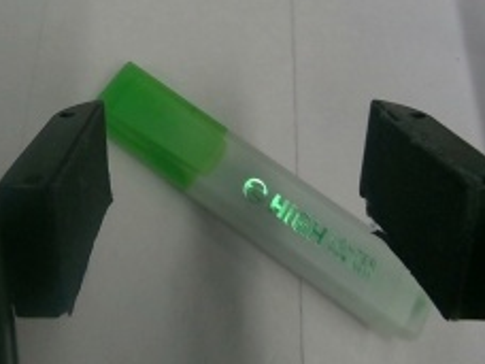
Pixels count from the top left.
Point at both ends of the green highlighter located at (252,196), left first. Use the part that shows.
(104,88) and (426,322)
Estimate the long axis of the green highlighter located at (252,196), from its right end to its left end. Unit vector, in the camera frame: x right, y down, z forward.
[-0.81, -0.58, -0.11]
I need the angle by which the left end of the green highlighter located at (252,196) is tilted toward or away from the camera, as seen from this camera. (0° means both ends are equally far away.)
10° toward
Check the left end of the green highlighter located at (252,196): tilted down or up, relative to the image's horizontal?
up
